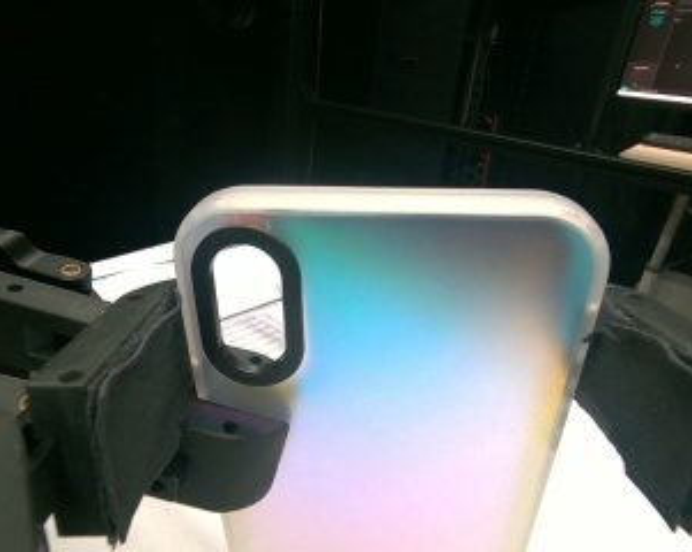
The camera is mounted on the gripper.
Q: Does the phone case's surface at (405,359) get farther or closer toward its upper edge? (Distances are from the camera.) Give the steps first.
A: Normal (right, down, forward): (-0.01, 0.41, -0.91)
Result: Closer
